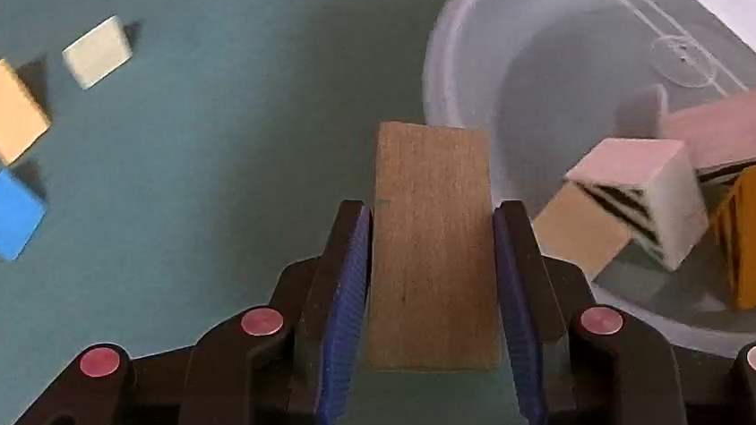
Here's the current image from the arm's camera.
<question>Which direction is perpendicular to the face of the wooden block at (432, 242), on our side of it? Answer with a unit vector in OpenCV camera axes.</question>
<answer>(0.03, -0.40, -0.92)</answer>
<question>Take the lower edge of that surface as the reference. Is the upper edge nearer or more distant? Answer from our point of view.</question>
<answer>more distant</answer>
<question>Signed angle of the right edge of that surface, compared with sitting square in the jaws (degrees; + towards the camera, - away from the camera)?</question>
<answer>-6</answer>
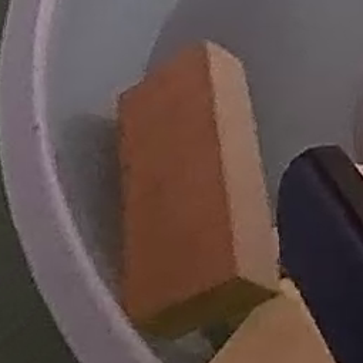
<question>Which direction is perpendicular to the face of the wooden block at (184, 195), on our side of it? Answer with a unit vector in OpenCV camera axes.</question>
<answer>(-0.63, -0.38, -0.67)</answer>
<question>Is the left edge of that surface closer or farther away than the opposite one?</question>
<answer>farther away</answer>
